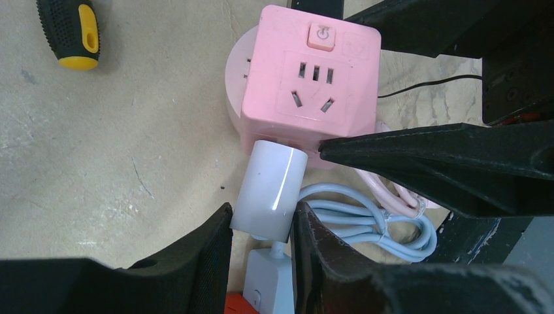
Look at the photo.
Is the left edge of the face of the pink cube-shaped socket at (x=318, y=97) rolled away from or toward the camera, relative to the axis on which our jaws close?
Toward.
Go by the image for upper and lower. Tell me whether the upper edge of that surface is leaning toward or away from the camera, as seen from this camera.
Away.
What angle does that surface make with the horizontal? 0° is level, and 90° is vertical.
18 degrees.
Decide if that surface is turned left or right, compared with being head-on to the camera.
Right.
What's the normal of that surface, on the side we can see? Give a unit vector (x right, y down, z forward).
(0.16, -0.20, -0.97)
